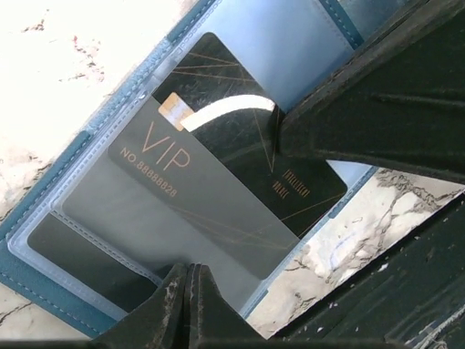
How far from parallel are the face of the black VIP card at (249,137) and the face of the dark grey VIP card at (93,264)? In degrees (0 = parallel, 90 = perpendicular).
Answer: 3 deg.
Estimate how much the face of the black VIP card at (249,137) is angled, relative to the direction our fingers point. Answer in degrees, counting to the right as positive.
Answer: 21
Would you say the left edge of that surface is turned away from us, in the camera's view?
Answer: No.
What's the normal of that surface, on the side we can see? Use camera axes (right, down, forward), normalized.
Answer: [0.37, 0.13, -0.92]
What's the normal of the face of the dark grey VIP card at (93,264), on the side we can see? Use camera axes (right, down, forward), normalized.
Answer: [0.36, 0.08, -0.93]
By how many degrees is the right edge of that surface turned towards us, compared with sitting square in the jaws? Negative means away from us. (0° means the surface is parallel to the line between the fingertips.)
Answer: -17
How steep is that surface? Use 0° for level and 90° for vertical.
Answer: 5 deg.
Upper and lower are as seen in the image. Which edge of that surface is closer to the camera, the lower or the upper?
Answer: Upper.
